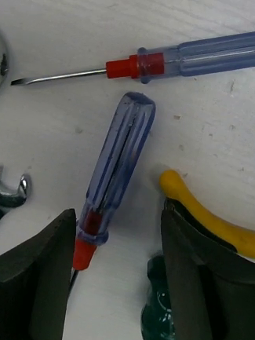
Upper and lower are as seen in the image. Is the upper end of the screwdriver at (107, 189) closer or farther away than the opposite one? Closer
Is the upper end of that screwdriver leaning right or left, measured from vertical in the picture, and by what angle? Right by 20°
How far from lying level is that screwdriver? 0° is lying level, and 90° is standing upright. 2°
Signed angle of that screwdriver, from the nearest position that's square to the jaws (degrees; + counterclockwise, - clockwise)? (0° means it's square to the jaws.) -22
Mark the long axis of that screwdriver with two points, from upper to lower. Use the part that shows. (142, 94) and (70, 289)
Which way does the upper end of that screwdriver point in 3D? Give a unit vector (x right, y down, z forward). [0.34, -0.89, -0.32]
